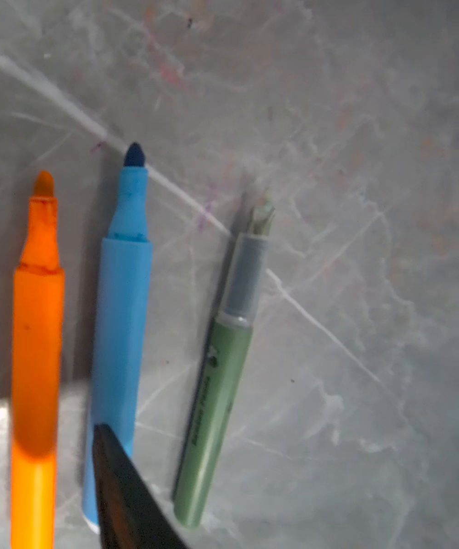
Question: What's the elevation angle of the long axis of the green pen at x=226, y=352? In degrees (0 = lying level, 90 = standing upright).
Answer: 4°

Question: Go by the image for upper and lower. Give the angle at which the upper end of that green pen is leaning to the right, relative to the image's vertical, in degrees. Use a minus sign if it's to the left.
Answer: 14

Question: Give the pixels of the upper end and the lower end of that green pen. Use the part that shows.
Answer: x=265, y=192 and x=184, y=525

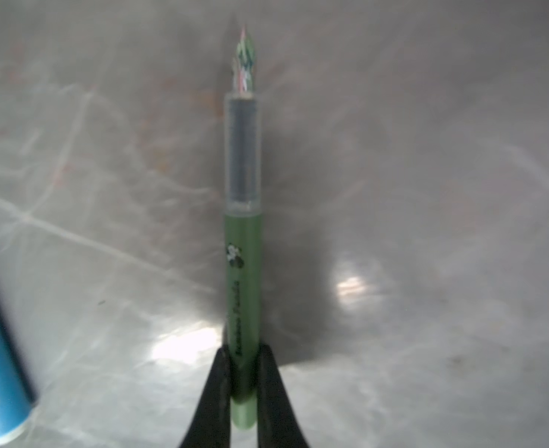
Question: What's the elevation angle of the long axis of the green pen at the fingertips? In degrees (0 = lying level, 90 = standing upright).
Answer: 5°

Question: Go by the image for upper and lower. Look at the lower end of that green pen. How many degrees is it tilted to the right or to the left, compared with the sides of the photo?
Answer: 2° right

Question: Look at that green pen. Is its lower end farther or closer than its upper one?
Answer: farther

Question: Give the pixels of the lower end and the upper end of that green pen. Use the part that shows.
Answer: x=247, y=429 and x=234, y=28

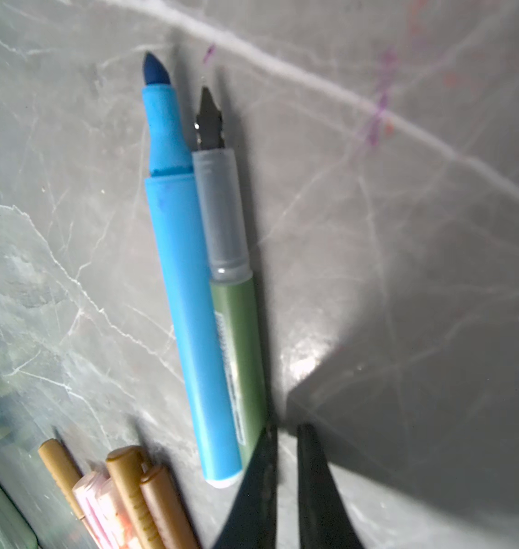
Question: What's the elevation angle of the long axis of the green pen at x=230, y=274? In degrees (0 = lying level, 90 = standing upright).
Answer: 1°

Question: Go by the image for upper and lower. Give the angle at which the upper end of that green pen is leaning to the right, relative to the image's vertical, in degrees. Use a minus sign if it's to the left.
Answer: -8

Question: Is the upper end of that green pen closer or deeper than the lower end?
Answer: closer

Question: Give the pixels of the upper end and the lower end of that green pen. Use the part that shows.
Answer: x=203, y=87 and x=258, y=462

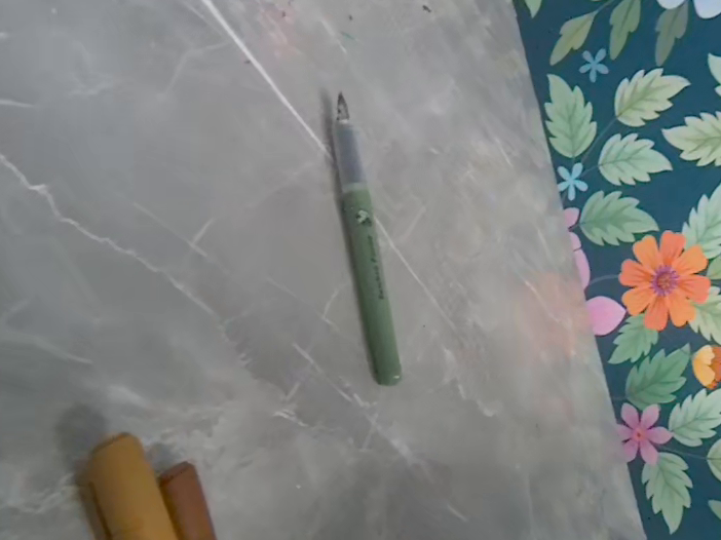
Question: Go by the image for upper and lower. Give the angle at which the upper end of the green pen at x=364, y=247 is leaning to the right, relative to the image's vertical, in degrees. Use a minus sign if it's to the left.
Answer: -11

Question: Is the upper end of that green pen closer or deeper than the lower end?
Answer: deeper

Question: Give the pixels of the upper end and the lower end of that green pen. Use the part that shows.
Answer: x=335, y=95 and x=389, y=385

